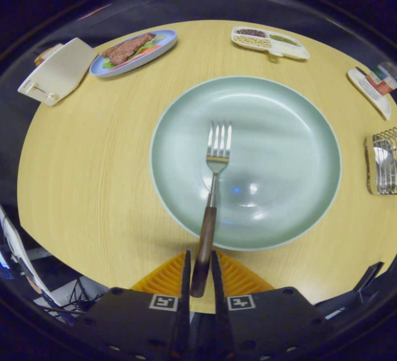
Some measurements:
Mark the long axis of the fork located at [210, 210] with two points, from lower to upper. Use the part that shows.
[196, 297] and [222, 121]
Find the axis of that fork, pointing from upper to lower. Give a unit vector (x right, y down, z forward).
x=-0.14, y=0.95, z=-0.28
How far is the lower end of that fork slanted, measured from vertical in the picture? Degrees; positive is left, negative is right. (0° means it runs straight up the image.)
8
